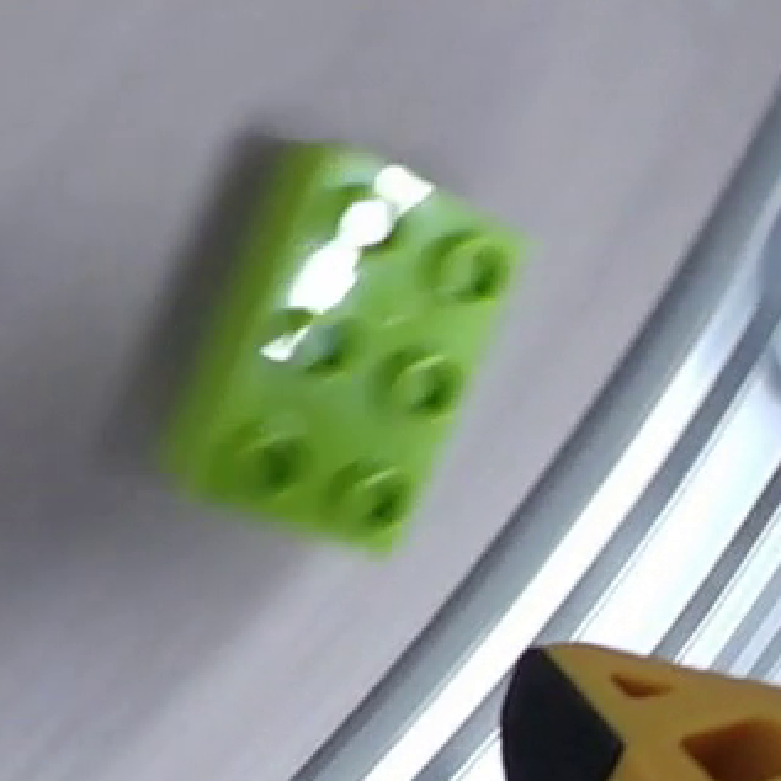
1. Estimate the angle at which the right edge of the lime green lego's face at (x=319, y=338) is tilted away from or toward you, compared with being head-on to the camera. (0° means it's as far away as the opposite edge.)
21° away from me
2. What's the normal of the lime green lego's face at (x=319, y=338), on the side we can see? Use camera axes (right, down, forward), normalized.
[0.42, 0.19, -0.89]
